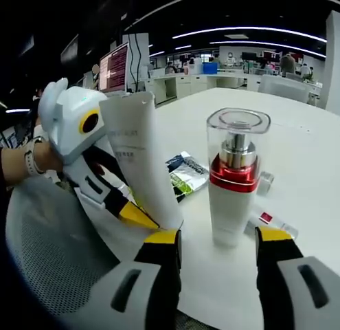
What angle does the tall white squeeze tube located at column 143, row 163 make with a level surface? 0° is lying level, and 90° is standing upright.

83°

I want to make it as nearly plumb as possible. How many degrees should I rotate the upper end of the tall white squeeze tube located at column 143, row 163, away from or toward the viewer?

turn it toward the viewer by 6°

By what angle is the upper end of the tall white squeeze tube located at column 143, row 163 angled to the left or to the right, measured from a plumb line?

right by 2°

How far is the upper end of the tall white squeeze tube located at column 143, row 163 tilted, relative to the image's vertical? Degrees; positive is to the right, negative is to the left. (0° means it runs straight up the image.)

-19

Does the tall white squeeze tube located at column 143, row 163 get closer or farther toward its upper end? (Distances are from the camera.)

closer

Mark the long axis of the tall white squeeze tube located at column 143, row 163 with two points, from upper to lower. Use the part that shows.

column 125, row 92 and column 173, row 230

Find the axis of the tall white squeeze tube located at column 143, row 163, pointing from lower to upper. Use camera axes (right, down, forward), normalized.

(-0.23, -0.83, -0.51)

